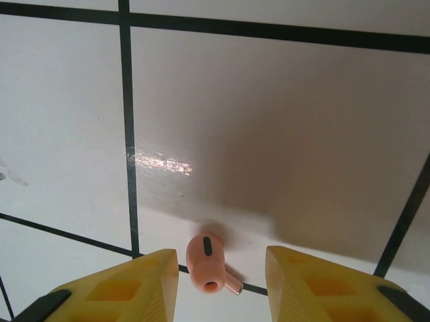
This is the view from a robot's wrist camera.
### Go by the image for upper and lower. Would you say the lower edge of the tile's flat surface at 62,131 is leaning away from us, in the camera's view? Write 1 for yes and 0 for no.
1

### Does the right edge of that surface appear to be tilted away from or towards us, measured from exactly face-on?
towards

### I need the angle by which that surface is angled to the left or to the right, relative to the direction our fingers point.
15° left

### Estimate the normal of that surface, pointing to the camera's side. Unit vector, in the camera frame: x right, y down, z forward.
x=-0.26, y=0.38, z=-0.89

